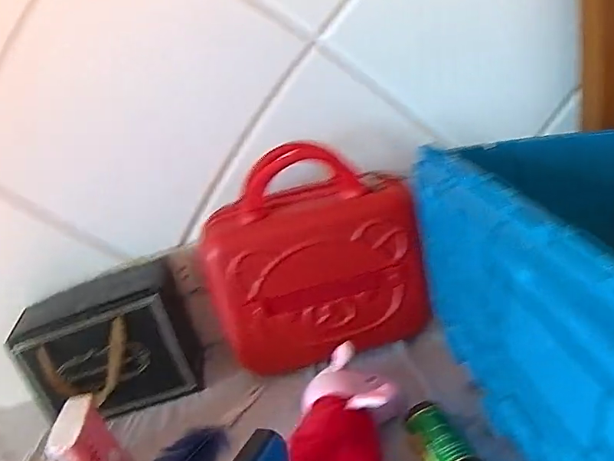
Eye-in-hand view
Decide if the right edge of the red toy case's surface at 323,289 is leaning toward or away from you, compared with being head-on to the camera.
Away
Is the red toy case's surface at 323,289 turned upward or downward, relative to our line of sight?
Down
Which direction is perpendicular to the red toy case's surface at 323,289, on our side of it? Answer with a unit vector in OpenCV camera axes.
[0.10, 0.32, -0.94]
